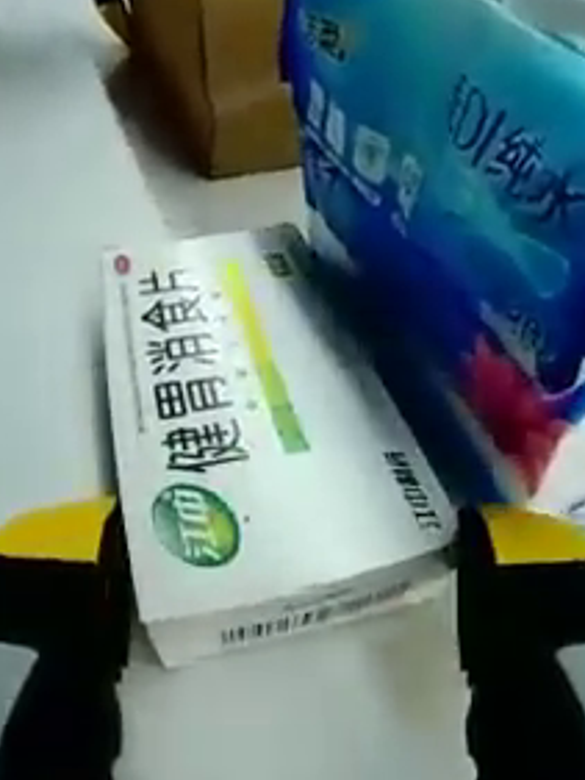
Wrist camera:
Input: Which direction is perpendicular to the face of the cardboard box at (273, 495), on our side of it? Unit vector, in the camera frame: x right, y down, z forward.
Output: [0.06, -0.66, -0.75]
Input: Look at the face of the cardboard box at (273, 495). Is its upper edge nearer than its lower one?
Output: Nope.
